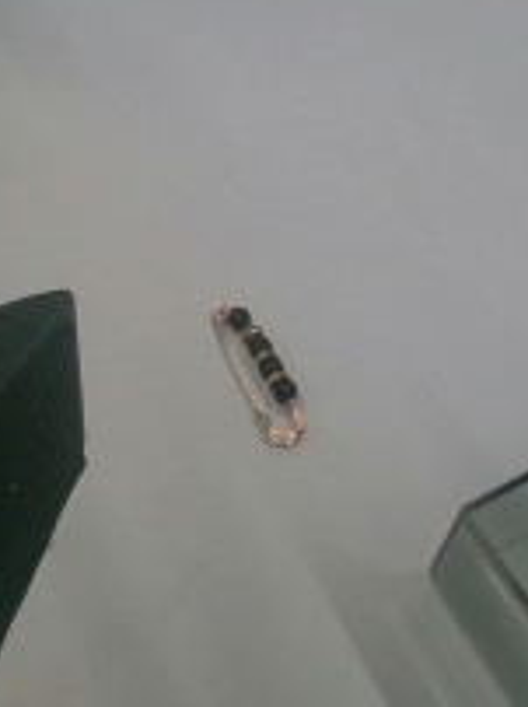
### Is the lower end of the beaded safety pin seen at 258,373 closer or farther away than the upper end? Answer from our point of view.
Closer

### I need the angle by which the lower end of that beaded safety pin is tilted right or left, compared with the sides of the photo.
Right by 28°

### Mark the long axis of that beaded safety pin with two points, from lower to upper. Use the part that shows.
295,444 and 221,304

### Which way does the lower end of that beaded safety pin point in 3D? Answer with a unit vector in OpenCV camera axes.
x=0.42, y=0.76, z=-0.50

